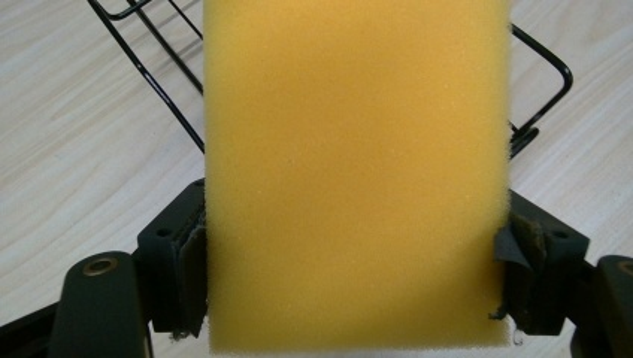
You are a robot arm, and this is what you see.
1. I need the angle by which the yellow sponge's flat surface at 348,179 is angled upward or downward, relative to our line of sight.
Downward by 4 degrees.
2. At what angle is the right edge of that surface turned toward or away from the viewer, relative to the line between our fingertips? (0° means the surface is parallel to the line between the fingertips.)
Away from the viewer by 1 degree.
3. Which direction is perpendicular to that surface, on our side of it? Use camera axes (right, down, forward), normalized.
(0.01, 0.07, -1.00)
